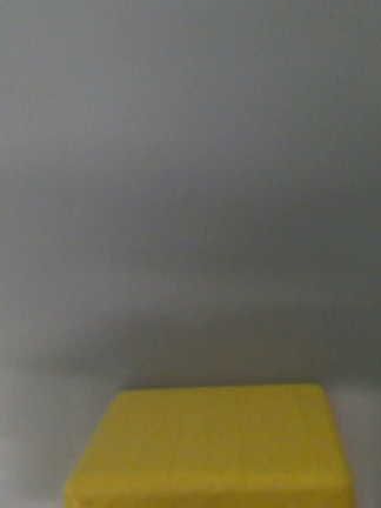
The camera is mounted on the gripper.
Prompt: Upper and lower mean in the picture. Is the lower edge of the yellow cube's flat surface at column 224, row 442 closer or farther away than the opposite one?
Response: closer

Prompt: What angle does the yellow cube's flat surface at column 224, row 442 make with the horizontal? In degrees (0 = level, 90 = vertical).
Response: 89 degrees

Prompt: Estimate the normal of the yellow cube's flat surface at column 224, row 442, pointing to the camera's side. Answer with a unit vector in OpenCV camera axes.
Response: x=-0.08, y=-0.98, z=-0.18

